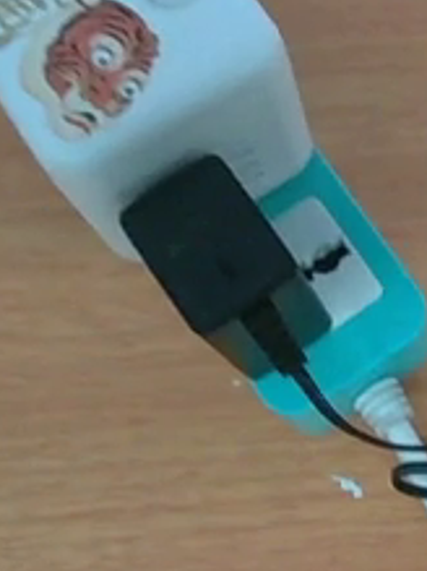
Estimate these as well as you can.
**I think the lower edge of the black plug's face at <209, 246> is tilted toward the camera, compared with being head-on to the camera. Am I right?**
yes

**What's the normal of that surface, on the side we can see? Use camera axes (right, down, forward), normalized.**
x=-0.26, y=-0.28, z=-0.92

